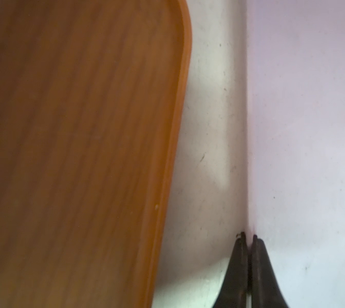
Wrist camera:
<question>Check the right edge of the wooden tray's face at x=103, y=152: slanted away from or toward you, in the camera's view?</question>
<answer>Toward</answer>
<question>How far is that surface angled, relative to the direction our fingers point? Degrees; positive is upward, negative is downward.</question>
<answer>20</answer>
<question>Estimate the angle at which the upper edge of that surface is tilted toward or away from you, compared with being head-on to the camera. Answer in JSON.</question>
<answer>{"direction": "toward", "degrees": 7}</answer>
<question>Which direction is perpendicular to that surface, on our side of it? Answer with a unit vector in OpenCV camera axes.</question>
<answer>x=-0.08, y=0.13, z=-0.99</answer>
